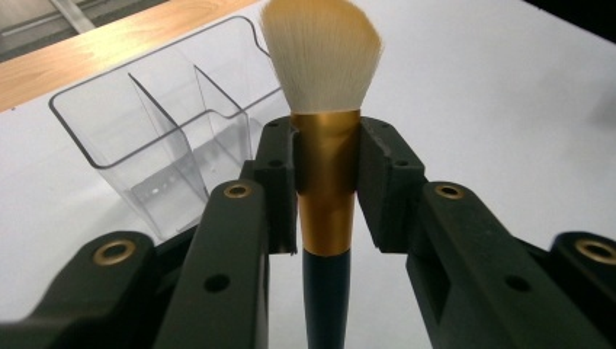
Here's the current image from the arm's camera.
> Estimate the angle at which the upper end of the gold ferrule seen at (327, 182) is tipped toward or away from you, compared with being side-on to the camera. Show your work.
Ends: upper (329, 110); lower (325, 255)
Axis, lower to upper (right, down, forward): [0.02, -0.99, -0.16]
Result: toward by 11 degrees
